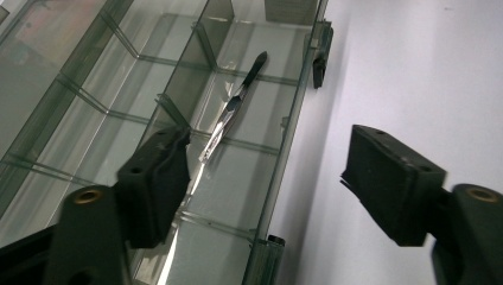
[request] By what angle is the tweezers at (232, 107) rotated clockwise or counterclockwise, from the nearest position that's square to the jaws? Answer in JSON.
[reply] {"direction": "CW", "degrees": 31}
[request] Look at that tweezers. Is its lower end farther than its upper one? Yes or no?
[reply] no
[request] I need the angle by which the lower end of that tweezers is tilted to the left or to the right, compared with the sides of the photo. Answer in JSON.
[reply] {"direction": "left", "degrees": 30}
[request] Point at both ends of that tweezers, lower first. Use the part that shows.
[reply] (202, 162) and (265, 51)
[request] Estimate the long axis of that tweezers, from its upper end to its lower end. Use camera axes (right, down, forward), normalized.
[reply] x=-0.45, y=0.86, z=-0.24
